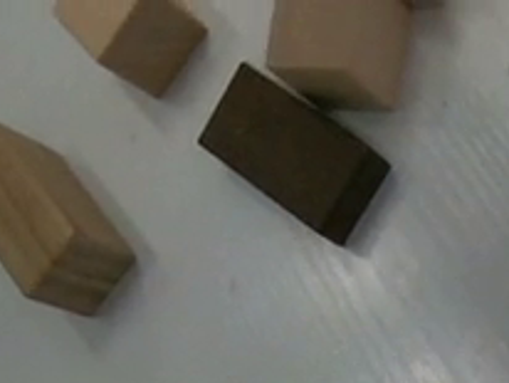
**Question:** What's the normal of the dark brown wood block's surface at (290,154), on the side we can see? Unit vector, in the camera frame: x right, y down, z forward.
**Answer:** (-0.59, -0.25, -0.77)

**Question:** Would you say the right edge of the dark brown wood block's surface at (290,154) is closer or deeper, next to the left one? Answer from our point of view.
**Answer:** Closer.

